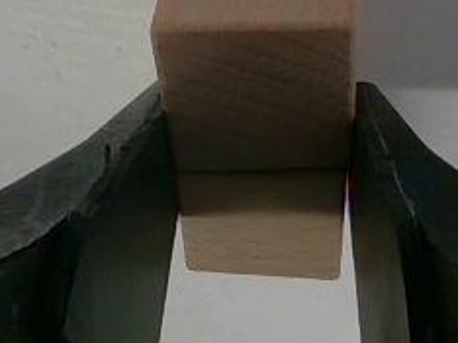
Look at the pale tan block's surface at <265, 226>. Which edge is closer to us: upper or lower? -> Upper.
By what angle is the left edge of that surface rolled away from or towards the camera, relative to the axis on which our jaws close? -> Away by 1 deg.
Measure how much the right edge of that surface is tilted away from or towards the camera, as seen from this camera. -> Towards by 5 deg.
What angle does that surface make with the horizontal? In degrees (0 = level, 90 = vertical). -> 6 deg.
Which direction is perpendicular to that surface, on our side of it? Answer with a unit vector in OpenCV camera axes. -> (-0.09, 0.71, -0.70)
